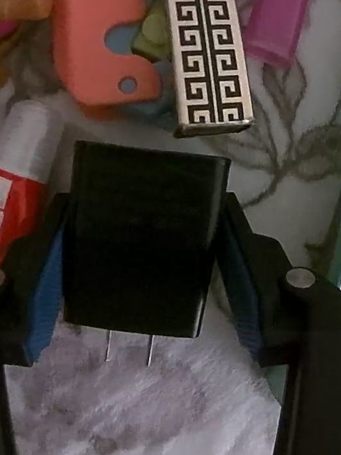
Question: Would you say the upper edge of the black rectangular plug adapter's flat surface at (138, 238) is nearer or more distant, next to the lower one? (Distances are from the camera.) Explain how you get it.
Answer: Normal (right, down, forward): (0.06, 0.23, -0.97)
Result: Nearer

